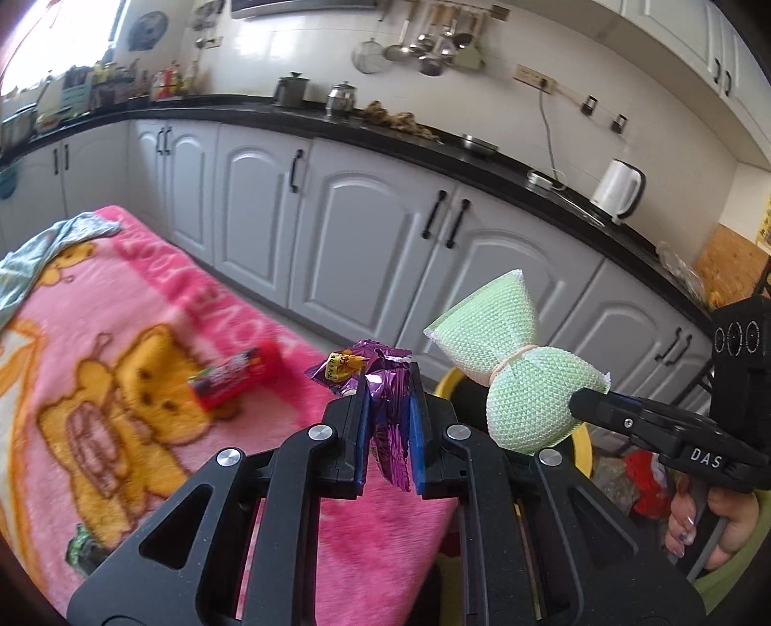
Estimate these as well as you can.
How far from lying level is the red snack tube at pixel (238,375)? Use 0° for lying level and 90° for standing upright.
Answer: 1 degree
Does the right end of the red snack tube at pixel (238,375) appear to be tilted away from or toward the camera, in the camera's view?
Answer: away from the camera
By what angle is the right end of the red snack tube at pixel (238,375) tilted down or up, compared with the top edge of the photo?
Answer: 28 degrees up
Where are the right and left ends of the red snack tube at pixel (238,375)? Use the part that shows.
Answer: (281,352) and (195,398)
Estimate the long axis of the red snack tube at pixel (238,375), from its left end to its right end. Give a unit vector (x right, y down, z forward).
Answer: x=0.63, y=-0.36, z=0.69
